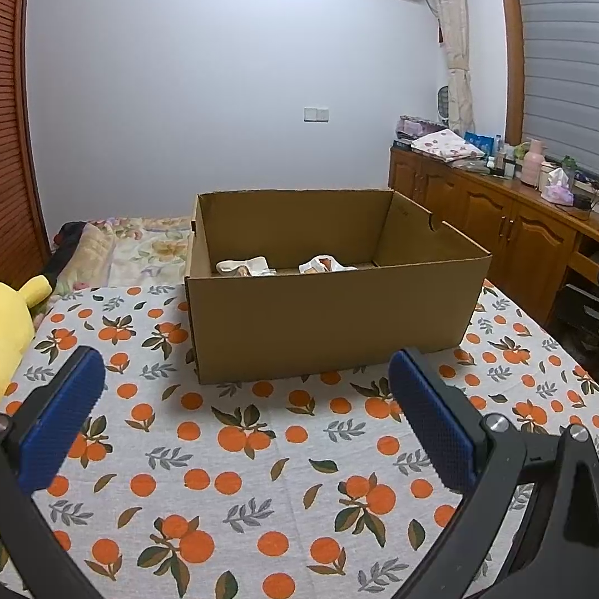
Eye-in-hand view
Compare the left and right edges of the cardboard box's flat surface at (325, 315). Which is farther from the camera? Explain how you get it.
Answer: Normal (right, down, forward): x=0.23, y=0.58, z=-0.78
Result: right
